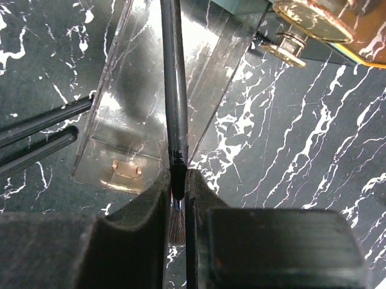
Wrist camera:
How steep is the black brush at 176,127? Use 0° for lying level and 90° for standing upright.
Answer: 8°
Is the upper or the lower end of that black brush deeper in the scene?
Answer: lower
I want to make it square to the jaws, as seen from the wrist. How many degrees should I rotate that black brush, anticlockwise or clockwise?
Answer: turn it 1° clockwise
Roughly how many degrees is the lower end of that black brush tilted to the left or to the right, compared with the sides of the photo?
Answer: 1° right
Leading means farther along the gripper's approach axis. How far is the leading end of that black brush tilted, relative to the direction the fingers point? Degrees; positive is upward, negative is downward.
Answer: 57
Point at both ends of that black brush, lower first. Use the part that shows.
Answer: 179,244 and 173,0
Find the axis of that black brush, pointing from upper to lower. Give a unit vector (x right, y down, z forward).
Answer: [0.00, 0.96, 0.30]
